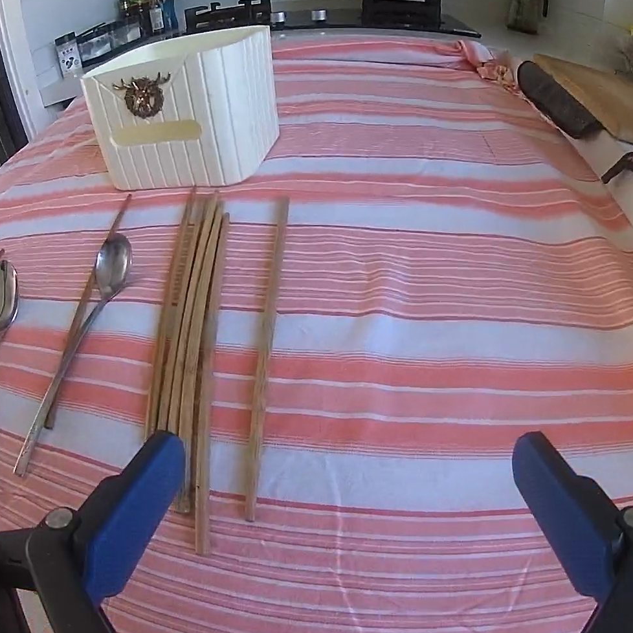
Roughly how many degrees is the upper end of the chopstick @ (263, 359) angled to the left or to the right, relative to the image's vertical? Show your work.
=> Ends: upper (287, 197); lower (249, 521)
Result: 7 degrees right
